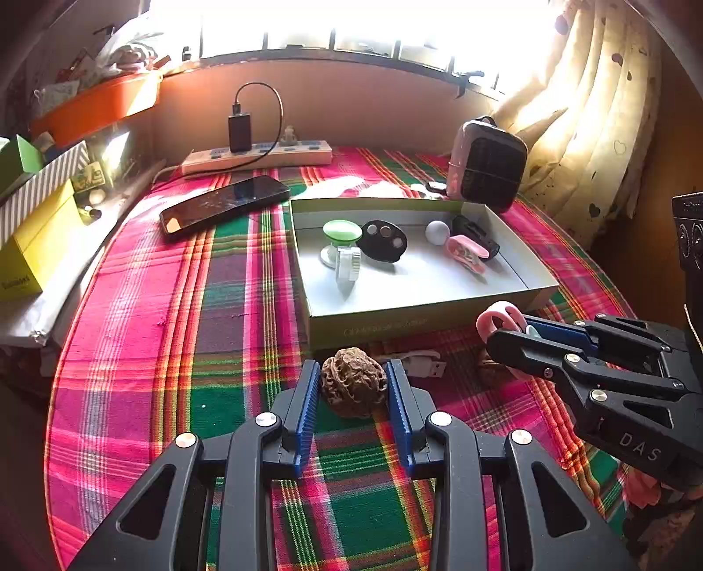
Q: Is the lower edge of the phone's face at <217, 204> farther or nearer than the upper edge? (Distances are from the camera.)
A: Nearer
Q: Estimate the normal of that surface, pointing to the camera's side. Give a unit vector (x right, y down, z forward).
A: (0.11, -0.71, -0.69)
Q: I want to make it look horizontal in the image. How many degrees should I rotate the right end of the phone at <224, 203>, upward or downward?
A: Turn it 19° downward
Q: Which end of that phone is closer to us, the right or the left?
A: The left end
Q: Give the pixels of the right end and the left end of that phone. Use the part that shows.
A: <288, 183> and <161, 228>
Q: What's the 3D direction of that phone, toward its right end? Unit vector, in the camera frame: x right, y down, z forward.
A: (0.74, -0.40, 0.53)
